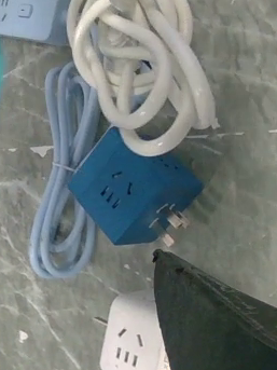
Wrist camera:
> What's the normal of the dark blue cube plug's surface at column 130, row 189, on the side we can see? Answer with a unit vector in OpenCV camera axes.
[-0.48, -0.04, -0.87]
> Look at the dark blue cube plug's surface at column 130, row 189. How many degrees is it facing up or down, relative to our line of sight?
2° up
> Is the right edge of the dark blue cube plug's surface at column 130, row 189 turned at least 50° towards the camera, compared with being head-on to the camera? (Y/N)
N
